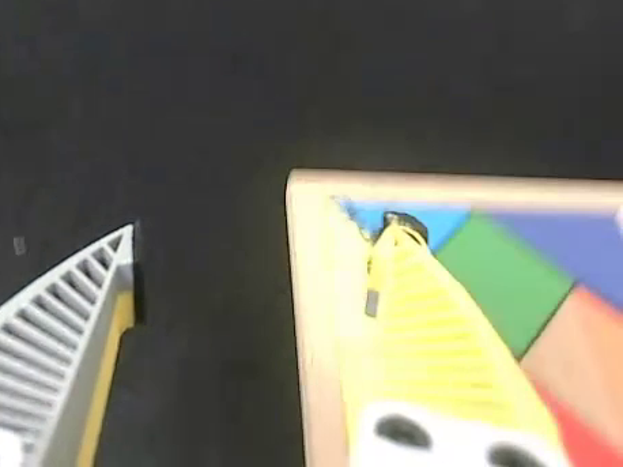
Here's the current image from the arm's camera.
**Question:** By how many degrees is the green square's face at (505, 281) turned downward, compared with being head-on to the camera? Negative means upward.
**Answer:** -25

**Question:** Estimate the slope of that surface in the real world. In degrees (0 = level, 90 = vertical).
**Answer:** 1 degree

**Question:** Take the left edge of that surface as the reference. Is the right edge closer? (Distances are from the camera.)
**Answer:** no

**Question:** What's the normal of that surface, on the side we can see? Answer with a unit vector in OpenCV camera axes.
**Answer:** (0.18, -0.43, -0.88)

